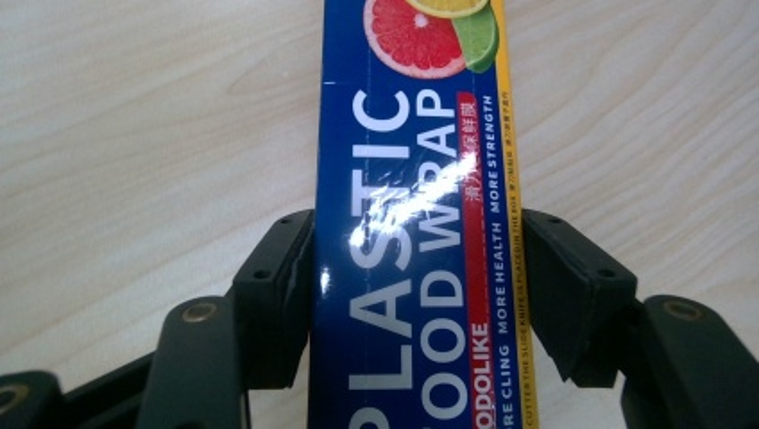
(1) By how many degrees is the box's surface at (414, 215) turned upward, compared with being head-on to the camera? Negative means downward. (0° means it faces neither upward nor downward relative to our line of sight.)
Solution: 14
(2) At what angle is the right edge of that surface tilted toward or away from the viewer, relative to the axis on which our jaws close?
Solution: 3° away
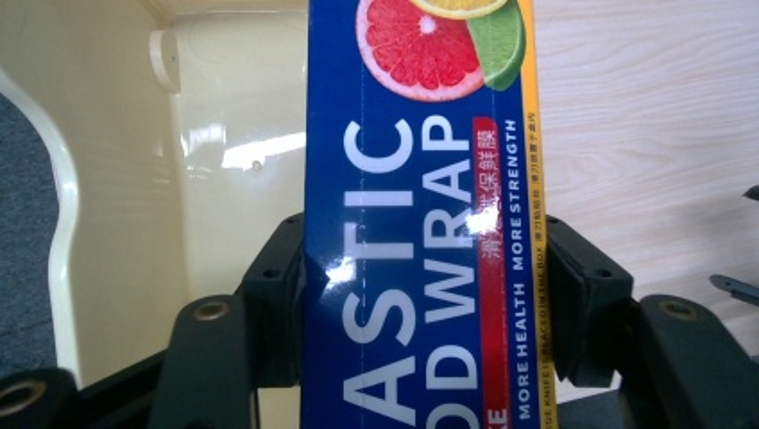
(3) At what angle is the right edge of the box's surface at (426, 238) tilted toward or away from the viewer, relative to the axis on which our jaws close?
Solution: 1° away
